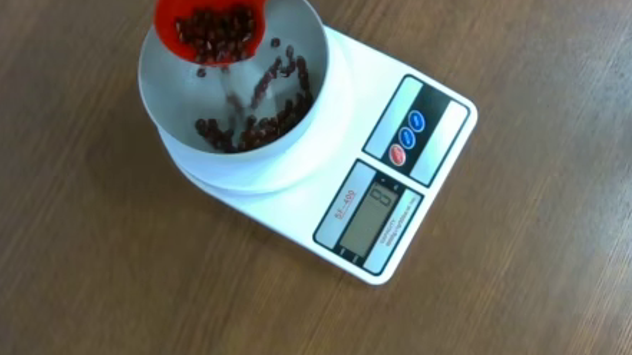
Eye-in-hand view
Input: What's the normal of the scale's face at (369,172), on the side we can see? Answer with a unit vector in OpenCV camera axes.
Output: [-0.04, -0.24, -0.97]
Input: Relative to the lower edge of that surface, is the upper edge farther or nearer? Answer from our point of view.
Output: Farther.
